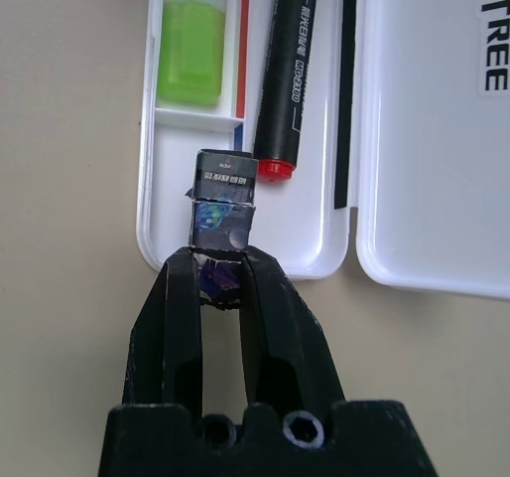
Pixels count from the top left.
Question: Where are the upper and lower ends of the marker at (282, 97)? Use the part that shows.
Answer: (293, 0) and (273, 181)

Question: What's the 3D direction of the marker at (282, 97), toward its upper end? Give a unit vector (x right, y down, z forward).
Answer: x=0.11, y=-0.99, z=0.04

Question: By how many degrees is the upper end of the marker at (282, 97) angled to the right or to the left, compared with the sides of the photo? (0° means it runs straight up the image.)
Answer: 6° to the right

